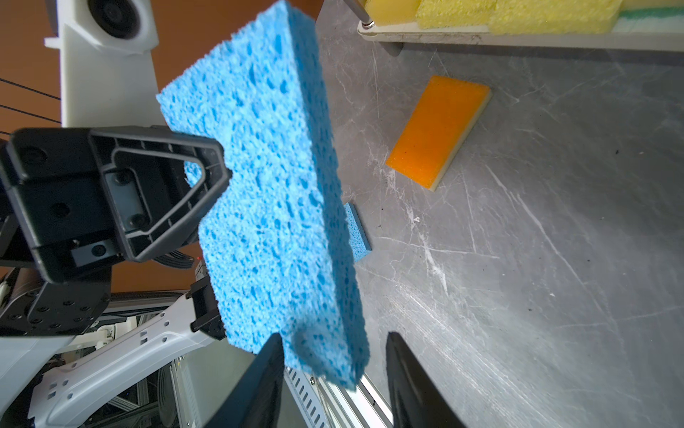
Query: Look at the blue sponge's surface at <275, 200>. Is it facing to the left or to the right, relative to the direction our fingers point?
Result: To the left
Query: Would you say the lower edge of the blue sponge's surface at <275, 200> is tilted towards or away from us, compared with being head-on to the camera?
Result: Away from us
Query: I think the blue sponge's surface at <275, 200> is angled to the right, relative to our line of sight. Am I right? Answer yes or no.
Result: No
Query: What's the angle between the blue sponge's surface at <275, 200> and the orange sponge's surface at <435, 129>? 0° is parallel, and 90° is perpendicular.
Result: 27°
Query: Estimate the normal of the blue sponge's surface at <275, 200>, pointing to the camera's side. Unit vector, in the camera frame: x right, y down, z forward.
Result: x=-0.46, y=0.29, z=-0.84
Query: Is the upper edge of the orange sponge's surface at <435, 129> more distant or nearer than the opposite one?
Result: More distant
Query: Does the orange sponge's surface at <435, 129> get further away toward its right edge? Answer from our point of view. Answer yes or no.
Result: No
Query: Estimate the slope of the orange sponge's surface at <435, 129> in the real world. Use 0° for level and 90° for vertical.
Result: 1°
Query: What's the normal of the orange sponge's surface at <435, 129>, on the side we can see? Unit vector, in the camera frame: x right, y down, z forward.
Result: x=-0.64, y=-0.13, z=-0.76
